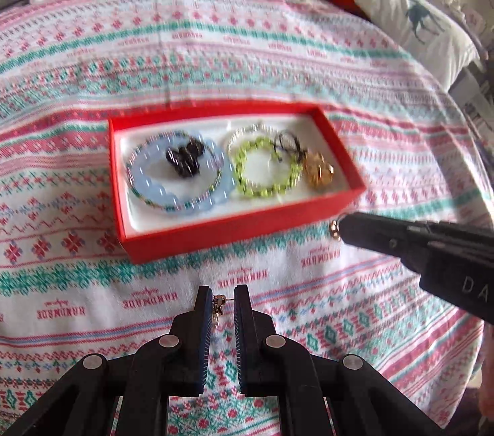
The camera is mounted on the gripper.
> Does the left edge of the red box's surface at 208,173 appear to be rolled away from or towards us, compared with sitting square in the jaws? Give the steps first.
Normal (right, down, forward): x=0.34, y=-0.33, z=-0.88
Line between the fingertips: x=1.00, y=0.01, z=0.10
Result: Towards us.
